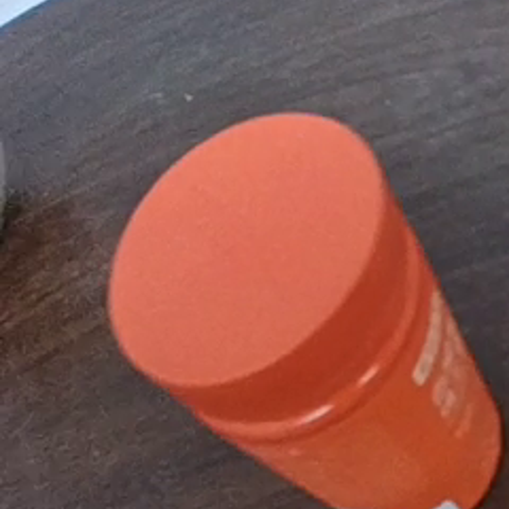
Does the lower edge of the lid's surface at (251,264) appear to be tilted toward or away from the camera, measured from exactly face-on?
Toward.

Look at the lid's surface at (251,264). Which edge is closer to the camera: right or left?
Right.

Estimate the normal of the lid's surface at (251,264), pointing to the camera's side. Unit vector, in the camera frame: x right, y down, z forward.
x=-0.44, y=-0.51, z=-0.74

